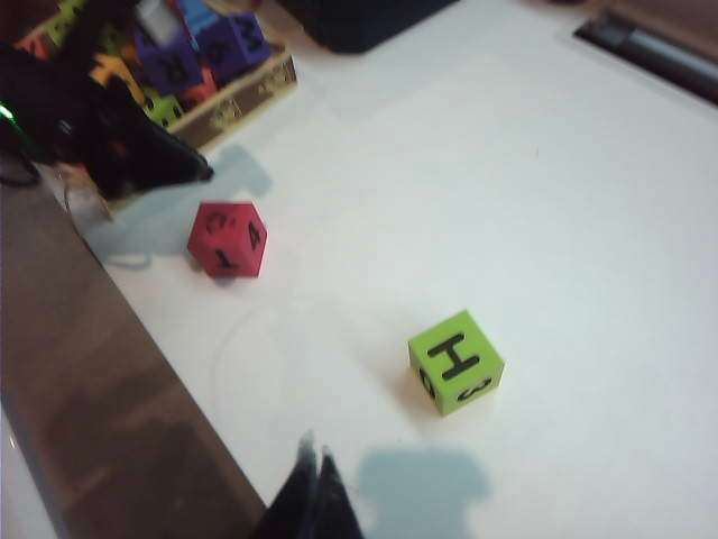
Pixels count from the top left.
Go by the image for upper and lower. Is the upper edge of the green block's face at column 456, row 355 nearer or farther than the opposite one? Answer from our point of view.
Farther
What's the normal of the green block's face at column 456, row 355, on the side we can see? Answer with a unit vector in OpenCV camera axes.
[-0.15, -0.50, -0.85]
